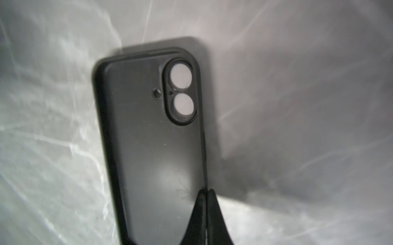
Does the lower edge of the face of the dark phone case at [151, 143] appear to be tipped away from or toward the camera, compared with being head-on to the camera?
away

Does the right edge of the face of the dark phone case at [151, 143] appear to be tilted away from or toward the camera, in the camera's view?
toward

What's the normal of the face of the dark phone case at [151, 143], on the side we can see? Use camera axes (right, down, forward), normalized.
(-0.24, 0.20, -0.95)

